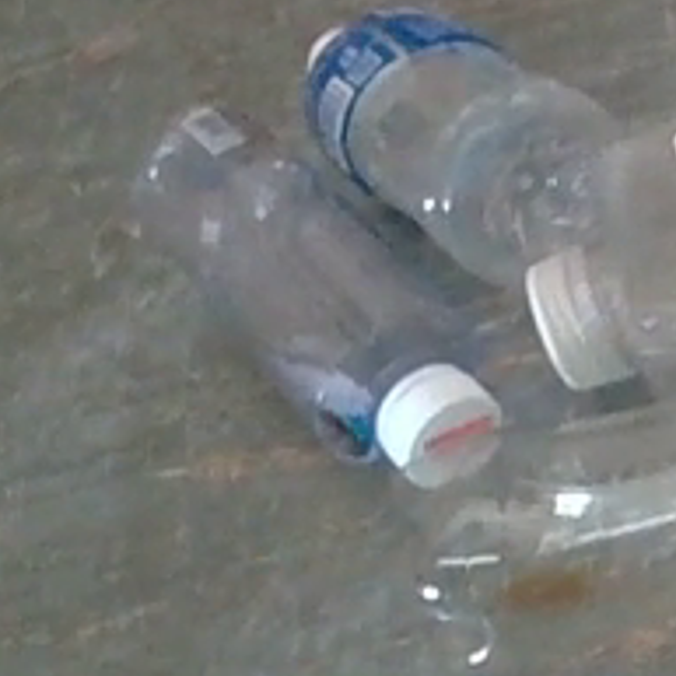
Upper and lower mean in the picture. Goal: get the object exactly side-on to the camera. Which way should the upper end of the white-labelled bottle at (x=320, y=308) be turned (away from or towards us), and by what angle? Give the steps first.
Ends: upper (x=159, y=133); lower (x=472, y=473)
Axis, lower to upper (right, down, forward): x=-0.49, y=-0.55, z=0.67
Result: Turn it 45 deg towards us
